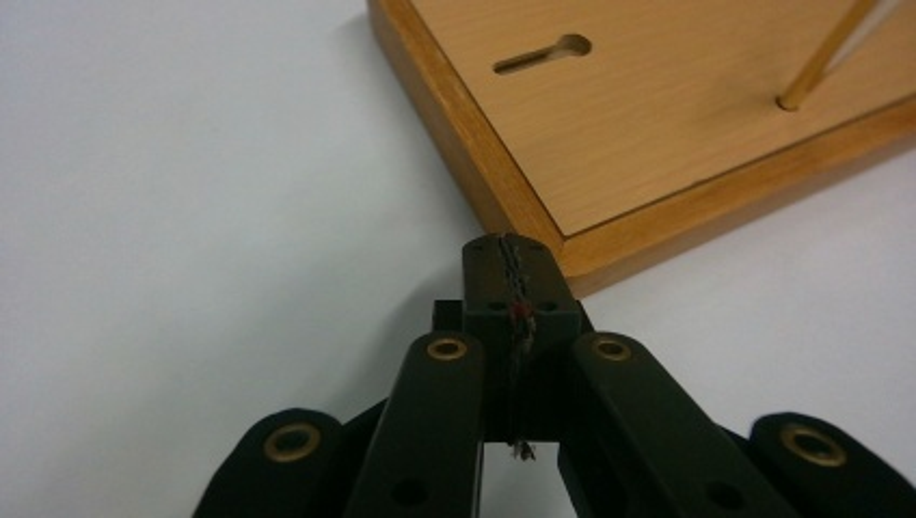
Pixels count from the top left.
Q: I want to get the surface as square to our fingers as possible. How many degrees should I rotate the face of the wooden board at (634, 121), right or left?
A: turn it left by 2 deg
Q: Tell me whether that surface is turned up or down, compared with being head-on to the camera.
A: up
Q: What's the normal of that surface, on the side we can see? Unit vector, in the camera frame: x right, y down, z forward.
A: x=0.03, y=-0.42, z=-0.91
